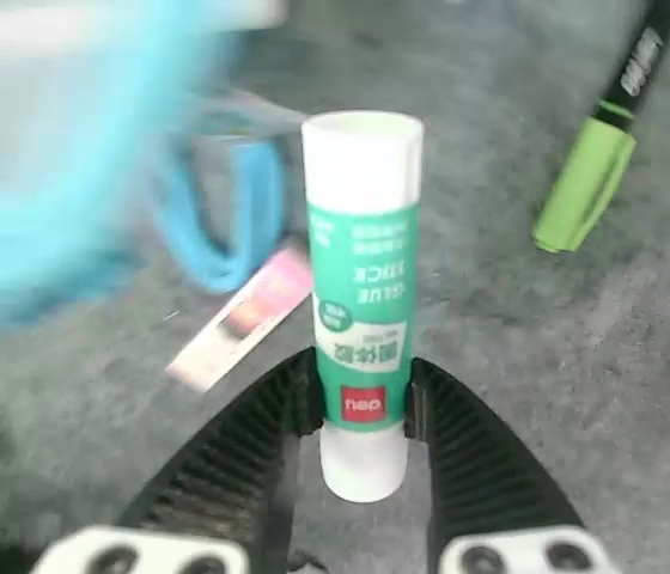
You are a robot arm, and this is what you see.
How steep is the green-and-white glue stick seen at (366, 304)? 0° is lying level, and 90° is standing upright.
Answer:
11 degrees.
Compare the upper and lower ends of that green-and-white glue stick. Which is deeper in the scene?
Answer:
Lower.
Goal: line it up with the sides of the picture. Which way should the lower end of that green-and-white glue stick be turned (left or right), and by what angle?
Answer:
Turn it right by 1 degree.
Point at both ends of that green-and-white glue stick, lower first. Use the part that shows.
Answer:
(363, 502) and (369, 110)
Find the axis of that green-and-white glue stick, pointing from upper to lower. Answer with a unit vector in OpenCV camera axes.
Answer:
[0.02, 0.84, 0.54]
